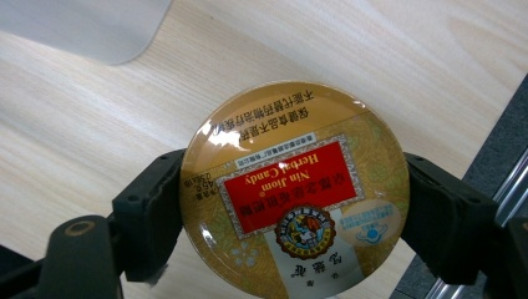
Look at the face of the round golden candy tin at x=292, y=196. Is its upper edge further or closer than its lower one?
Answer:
closer
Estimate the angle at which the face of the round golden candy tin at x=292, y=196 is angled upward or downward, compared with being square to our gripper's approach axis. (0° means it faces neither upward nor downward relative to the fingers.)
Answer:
up by 10°
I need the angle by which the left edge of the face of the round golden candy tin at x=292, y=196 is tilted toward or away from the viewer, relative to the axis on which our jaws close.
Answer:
away by 2°
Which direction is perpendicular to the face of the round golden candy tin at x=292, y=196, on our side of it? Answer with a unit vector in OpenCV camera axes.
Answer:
(-0.02, 0.13, -0.99)
